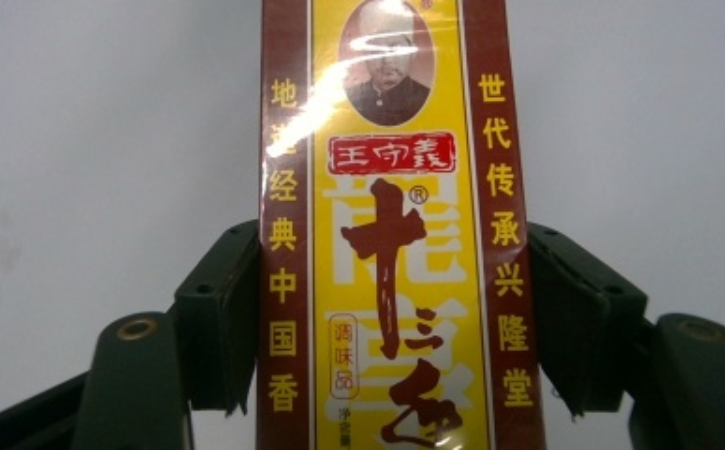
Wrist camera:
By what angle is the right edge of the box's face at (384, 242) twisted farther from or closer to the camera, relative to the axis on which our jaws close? 2 deg closer.
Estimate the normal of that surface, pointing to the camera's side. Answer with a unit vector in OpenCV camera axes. x=0.01, y=-0.16, z=-0.99
